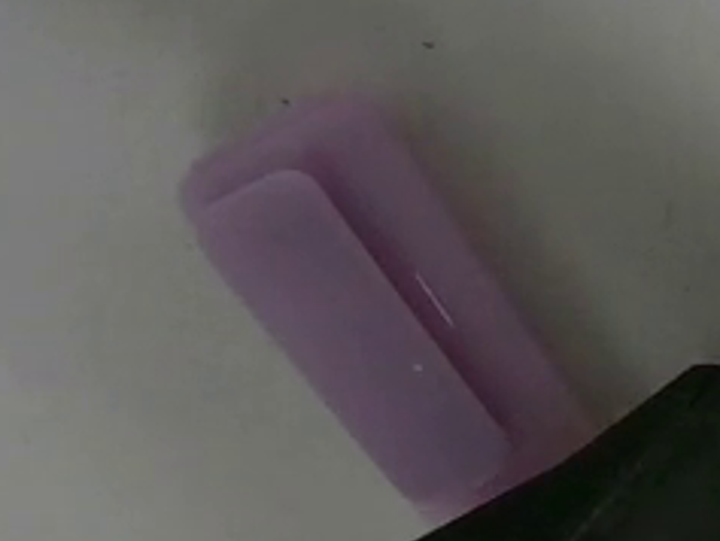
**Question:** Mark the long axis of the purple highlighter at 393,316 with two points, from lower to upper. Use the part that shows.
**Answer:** 517,492 and 261,127

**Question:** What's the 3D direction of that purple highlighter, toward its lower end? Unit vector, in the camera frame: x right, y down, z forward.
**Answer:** x=0.53, y=0.83, z=0.15

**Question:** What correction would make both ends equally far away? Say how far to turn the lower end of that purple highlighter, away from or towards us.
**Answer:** turn it towards us by 11 deg

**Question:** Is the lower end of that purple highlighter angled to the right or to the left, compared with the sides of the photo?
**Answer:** right

